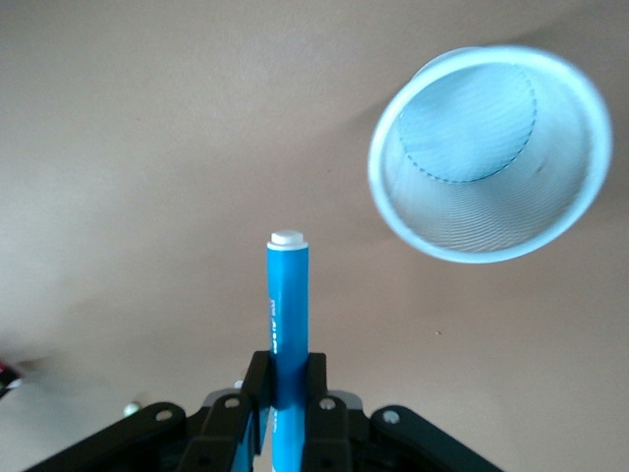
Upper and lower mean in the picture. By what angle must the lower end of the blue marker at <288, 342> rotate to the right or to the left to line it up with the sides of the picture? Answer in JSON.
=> {"turn": "right", "degrees": 1}
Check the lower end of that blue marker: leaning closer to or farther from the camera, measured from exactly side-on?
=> farther
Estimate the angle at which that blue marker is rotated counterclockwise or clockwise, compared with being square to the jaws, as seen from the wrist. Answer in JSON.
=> {"direction": "CW", "degrees": 2}
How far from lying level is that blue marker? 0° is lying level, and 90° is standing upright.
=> 19°
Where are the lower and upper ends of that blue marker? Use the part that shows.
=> <287, 471> and <290, 231>
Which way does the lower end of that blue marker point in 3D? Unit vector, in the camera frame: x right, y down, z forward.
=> x=-0.03, y=0.99, z=0.17
